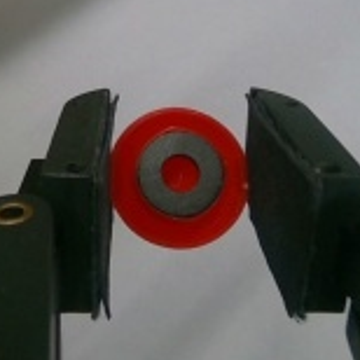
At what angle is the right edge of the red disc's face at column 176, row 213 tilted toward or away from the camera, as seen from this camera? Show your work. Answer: Normal (right, down, forward): (0.01, 0.22, -0.98)
Result: 0 degrees
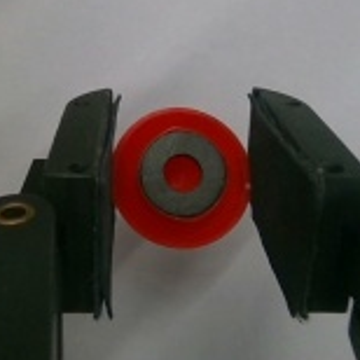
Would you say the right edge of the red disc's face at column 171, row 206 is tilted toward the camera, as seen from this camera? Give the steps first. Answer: Normal (right, down, forward): (-0.15, -0.02, -0.99)
Result: Yes
